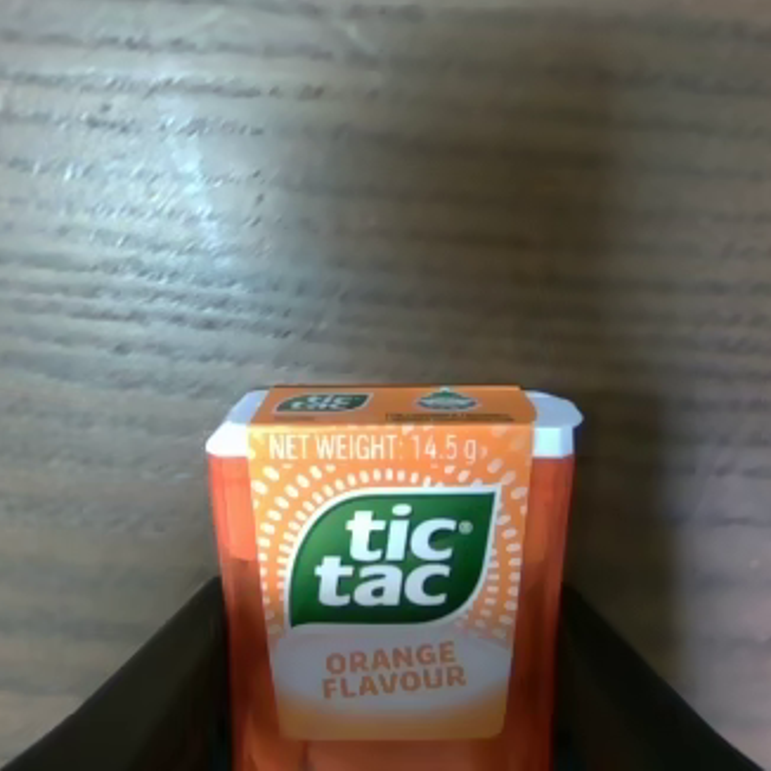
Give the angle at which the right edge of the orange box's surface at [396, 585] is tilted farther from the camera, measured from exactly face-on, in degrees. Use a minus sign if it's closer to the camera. 0
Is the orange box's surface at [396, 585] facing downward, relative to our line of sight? yes
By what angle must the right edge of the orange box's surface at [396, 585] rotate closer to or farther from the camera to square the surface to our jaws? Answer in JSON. {"turn": "closer", "degrees": 2}
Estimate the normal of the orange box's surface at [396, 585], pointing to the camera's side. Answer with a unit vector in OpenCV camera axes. (-0.01, 0.23, -0.97)
